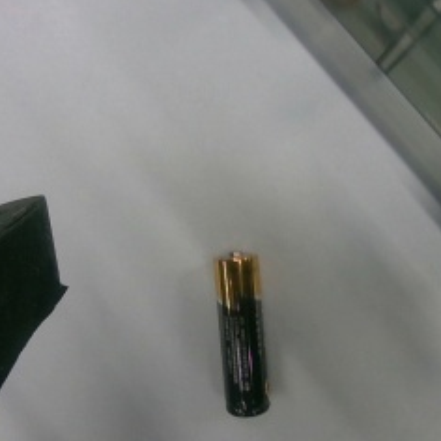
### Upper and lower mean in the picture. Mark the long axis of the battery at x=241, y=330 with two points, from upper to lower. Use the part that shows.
x=234, y=252 and x=248, y=416

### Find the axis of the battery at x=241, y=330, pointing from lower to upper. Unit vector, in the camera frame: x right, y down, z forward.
[-0.09, -1.00, -0.01]

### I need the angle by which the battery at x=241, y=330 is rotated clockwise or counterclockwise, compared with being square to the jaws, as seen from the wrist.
CCW by 5°

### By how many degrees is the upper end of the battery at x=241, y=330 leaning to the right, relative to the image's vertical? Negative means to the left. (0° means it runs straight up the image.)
-5

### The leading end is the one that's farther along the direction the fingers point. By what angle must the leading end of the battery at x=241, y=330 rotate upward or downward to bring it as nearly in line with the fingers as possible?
turn it down by 72°

